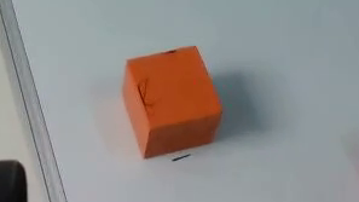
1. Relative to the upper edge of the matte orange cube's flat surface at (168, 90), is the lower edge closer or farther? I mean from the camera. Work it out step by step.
Normal (right, down, forward): [0.14, -0.46, -0.88]
Result: closer
